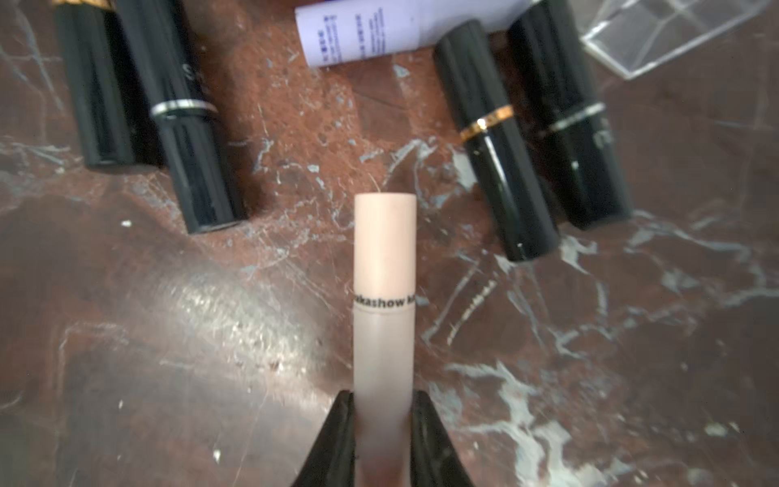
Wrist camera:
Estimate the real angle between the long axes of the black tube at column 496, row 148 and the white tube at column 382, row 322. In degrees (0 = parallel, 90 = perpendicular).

25 degrees

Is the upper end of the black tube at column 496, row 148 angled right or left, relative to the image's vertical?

Left

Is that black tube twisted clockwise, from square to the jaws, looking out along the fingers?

No

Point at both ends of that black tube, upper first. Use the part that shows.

column 452, row 29 and column 536, row 257

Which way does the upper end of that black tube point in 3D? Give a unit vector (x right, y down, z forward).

[-0.41, -0.90, -0.11]

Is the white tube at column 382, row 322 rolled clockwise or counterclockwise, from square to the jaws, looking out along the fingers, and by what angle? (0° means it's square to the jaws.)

0 degrees

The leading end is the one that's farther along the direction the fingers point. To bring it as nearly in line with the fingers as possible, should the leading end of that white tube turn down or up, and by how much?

Turn it down by 69 degrees

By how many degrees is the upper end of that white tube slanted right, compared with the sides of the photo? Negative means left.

0

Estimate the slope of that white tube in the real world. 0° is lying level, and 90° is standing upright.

1 degree

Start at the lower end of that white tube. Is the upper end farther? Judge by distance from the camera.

No

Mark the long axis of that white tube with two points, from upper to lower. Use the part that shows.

column 383, row 193 and column 381, row 486

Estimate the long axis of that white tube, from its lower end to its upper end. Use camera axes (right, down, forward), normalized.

[0.01, -1.00, -0.10]

